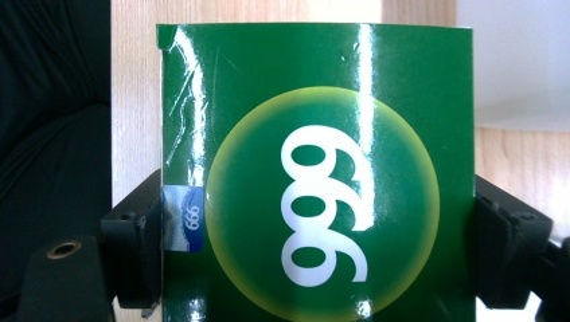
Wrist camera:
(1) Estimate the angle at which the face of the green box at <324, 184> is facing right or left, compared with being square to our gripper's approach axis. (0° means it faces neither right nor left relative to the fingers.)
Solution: Right by 1 degree
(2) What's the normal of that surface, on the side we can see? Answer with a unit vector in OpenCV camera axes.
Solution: [0.02, 0.03, -1.00]
